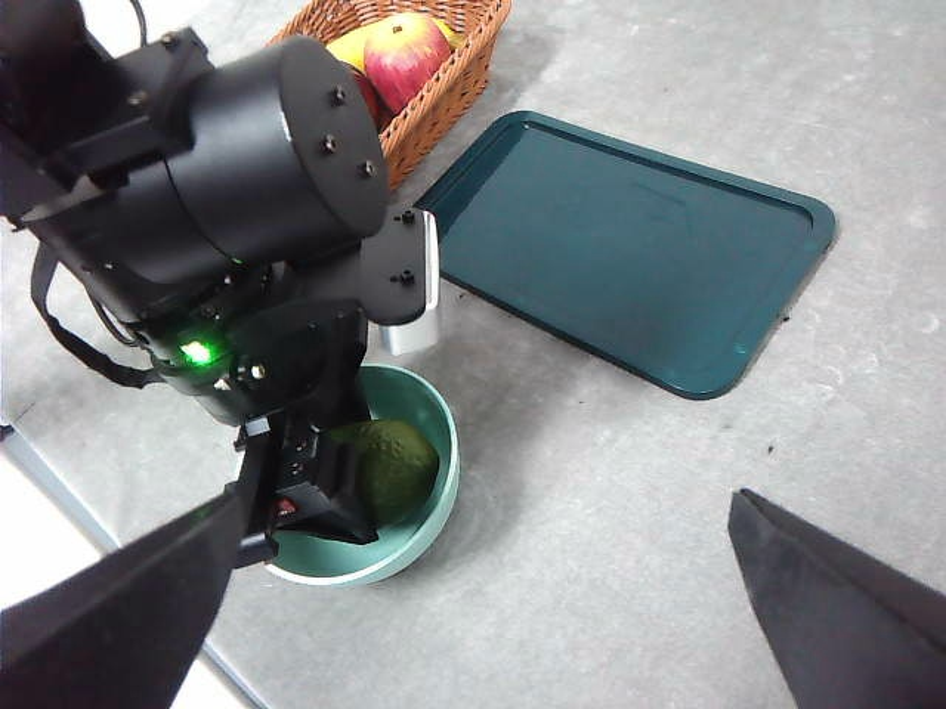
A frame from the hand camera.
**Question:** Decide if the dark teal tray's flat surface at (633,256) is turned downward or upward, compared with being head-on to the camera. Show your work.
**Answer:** Normal (right, down, forward): (-0.24, -0.54, -0.81)
Result: up

